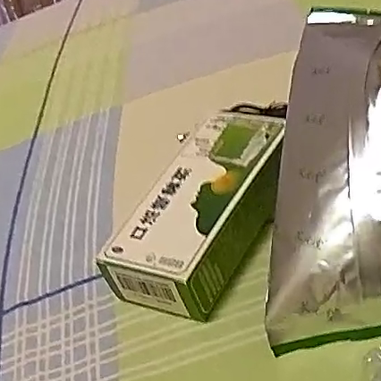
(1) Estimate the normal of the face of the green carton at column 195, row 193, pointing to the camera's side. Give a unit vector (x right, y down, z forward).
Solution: (-0.29, -0.72, -0.63)
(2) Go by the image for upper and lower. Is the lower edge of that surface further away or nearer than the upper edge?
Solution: nearer
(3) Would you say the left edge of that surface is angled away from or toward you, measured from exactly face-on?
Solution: away from me
